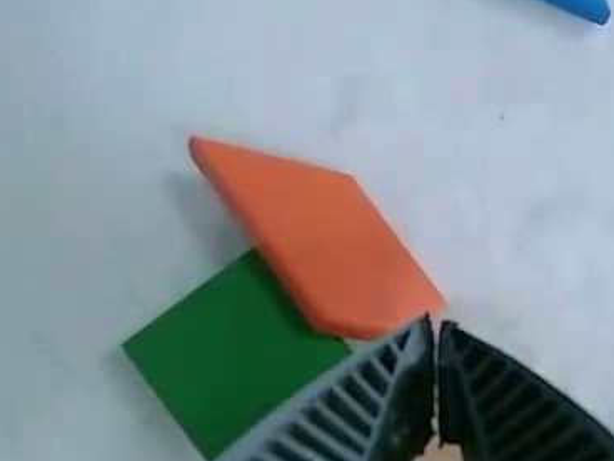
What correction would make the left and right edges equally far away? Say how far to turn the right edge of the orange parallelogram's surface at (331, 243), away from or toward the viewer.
turn it toward the viewer by 12 deg
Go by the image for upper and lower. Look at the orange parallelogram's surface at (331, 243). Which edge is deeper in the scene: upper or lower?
upper
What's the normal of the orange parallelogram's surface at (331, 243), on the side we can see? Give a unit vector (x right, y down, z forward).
(0.17, -0.37, -0.91)
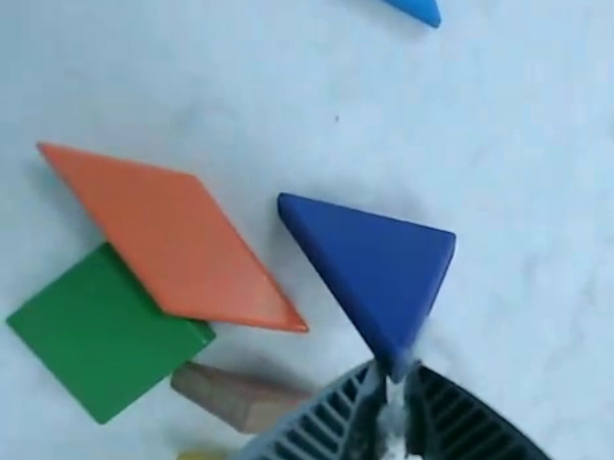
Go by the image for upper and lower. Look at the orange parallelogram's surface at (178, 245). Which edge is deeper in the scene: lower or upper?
upper
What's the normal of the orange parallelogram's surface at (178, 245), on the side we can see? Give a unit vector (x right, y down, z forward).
(0.20, -0.17, -0.97)
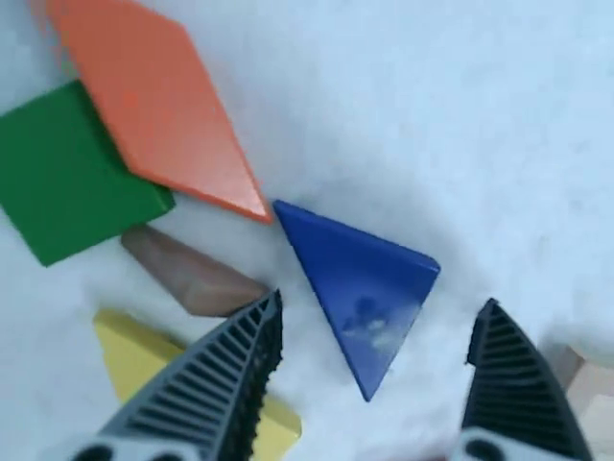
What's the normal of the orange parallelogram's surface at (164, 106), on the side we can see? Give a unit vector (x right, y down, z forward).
(0.41, 0.11, -0.90)
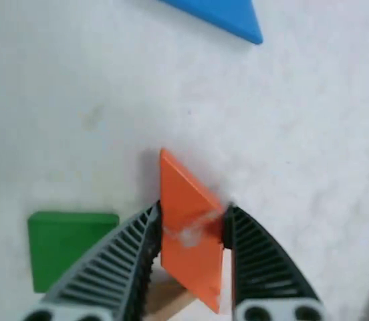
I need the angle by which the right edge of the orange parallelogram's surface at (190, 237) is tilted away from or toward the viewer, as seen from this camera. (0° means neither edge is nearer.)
toward by 6 deg
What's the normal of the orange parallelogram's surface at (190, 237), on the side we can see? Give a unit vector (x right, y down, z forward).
(-0.11, 0.25, -0.96)
